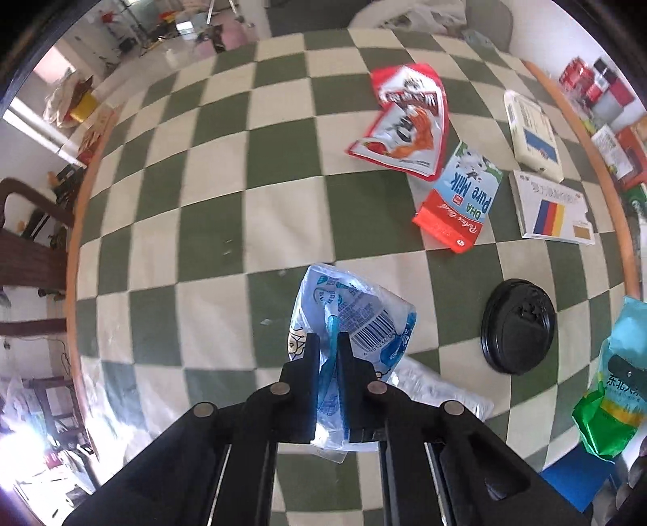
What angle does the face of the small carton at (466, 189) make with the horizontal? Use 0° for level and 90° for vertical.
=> 5°.
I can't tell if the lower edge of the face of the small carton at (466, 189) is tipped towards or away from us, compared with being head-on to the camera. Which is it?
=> Towards us.
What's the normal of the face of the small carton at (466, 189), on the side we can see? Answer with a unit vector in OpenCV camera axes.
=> (-0.05, -0.12, -0.99)
